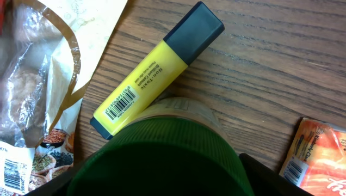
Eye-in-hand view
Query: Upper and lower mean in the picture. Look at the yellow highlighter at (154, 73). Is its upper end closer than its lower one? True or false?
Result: true
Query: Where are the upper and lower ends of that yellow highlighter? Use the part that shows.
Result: (212, 11) and (99, 133)
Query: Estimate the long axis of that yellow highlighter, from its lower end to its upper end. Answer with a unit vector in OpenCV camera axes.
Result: (0.69, -0.70, -0.17)
